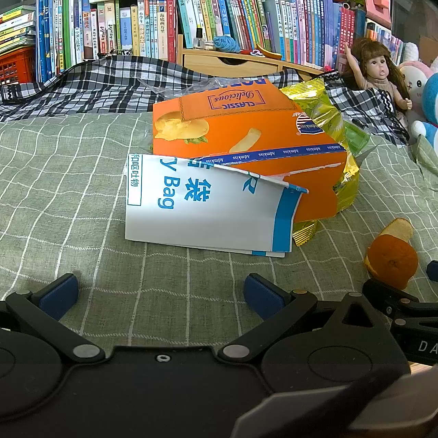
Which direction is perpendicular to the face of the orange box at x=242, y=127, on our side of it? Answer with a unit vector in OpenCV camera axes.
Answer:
(-0.02, -0.47, -0.88)
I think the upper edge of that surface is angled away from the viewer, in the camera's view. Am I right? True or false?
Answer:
True.
